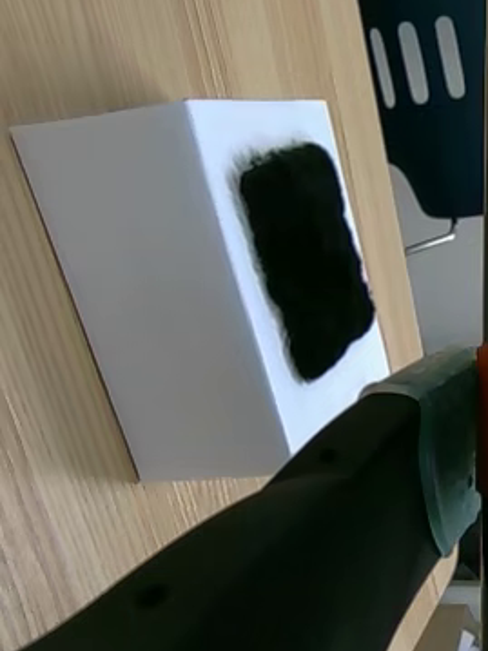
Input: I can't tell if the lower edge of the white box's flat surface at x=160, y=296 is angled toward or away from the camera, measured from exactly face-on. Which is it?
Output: away from the camera
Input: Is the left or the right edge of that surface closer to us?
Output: the right edge
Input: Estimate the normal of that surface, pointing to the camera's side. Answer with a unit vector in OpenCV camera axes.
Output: x=-0.52, y=0.30, z=-0.80
